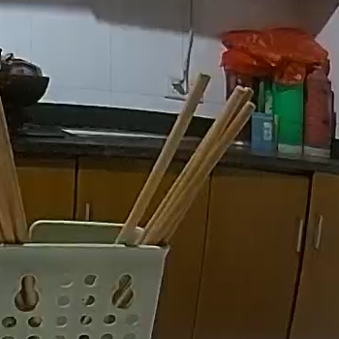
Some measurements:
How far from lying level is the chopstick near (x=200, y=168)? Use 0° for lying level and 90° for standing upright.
62°.
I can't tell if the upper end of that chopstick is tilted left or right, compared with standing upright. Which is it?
Right.
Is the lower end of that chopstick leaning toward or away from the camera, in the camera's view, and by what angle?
4° away from the camera.
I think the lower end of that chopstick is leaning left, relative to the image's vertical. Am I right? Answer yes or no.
Yes.
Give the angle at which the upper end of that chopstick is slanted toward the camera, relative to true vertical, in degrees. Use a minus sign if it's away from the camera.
1
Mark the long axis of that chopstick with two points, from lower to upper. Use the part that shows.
(x=147, y=247) and (x=249, y=90)
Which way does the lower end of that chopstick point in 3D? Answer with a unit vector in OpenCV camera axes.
x=-0.56, y=0.82, z=0.10
